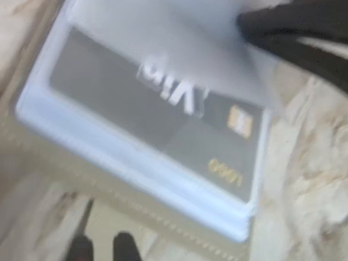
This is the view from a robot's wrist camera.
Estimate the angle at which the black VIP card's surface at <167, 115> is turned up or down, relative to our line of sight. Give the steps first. Normal (right, down, forward): (0.57, -0.13, -0.82)
Result: 11° up.
